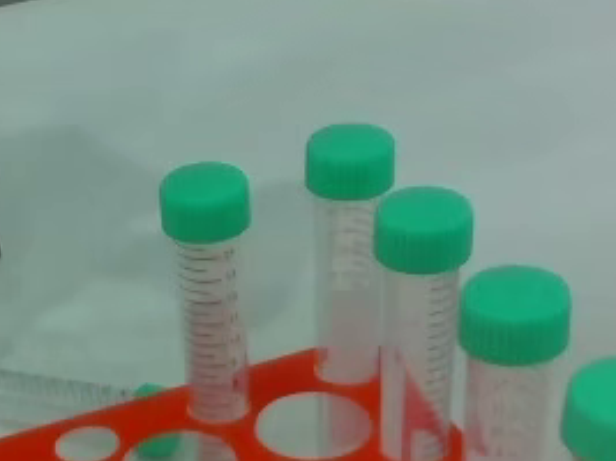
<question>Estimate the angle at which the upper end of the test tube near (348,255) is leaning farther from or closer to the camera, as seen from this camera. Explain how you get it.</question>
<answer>Ends: upper (349,125); lower (347,383)
Axis, lower to upper (right, down, forward): [-0.02, -0.88, -0.47]
Result: Closer to the camera by 30 deg.</answer>
